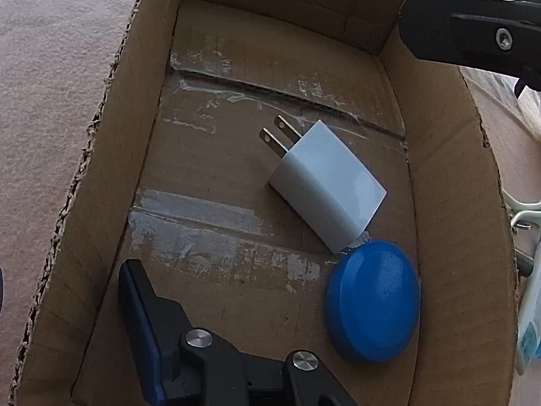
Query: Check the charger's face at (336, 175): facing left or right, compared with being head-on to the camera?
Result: Right.
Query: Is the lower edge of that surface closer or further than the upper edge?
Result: Closer.
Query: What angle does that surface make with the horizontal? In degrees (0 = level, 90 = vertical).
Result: 1 degree.
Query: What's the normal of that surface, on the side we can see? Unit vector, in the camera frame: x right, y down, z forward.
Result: (0.39, -0.44, -0.81)
